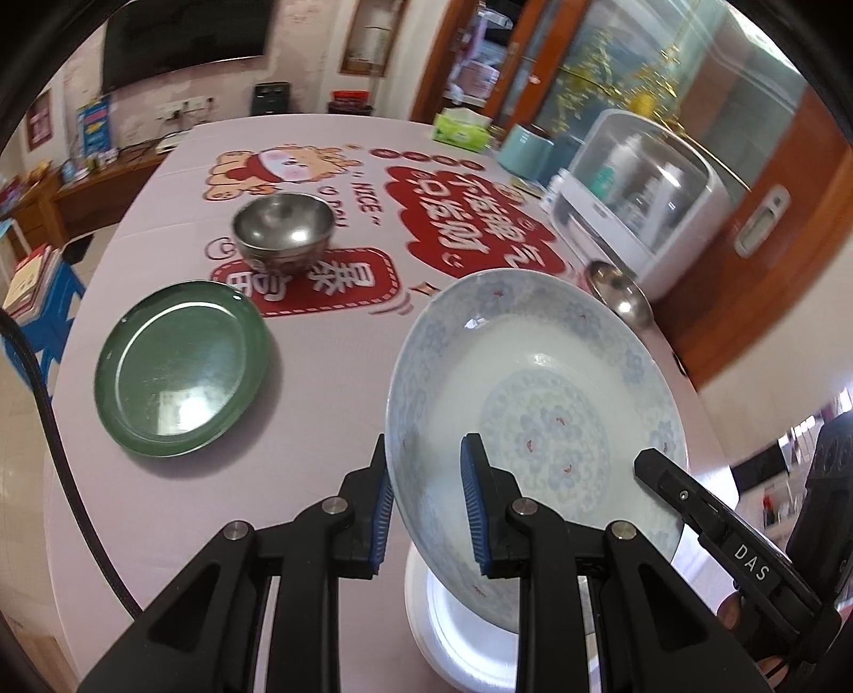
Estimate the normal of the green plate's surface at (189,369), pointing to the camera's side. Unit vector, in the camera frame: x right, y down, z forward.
[0.28, -0.54, -0.79]

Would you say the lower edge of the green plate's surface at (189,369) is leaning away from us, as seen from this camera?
Nope.

